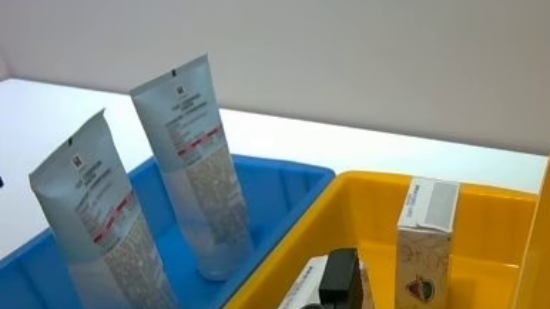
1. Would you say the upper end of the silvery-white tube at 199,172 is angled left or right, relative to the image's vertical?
Left
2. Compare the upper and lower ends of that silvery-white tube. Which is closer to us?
Upper
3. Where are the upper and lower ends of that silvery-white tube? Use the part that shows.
166,61 and 230,277
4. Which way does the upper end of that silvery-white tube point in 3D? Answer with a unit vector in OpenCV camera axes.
x=-0.18, y=-0.90, z=-0.40
